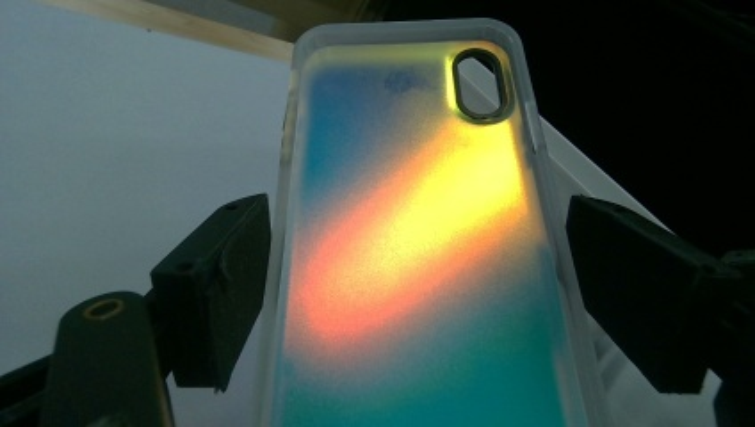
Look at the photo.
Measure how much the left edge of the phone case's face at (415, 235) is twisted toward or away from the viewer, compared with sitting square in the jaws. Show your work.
Normal (right, down, forward): (-0.03, -0.41, -0.91)
Line between the fingertips: (1.00, 0.00, 0.00)
Result: away by 2°
